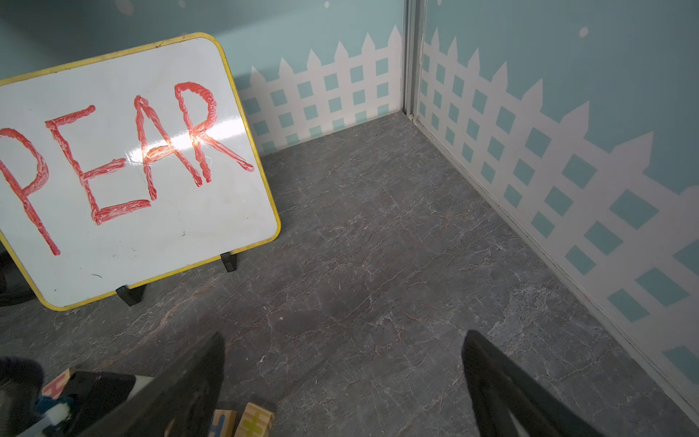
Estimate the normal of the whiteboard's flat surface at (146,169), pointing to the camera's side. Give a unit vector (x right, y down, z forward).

x=0.20, y=0.24, z=-0.95

